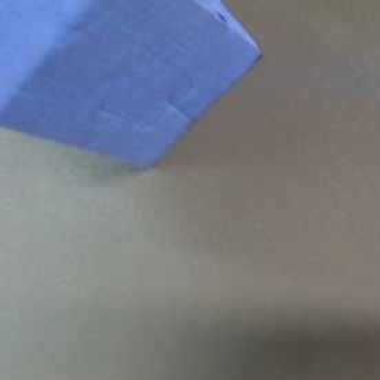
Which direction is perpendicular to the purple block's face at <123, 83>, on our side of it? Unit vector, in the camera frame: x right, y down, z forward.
(0.53, 0.73, -0.43)
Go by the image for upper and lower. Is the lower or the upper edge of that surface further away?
lower
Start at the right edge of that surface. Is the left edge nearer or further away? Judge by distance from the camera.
nearer
